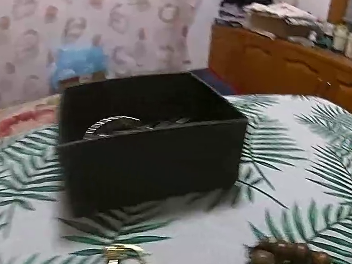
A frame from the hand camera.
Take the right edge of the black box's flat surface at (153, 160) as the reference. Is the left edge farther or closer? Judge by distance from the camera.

closer

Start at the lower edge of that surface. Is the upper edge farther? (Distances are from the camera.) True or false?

false

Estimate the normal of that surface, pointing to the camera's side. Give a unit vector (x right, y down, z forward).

(0.30, 0.45, -0.84)

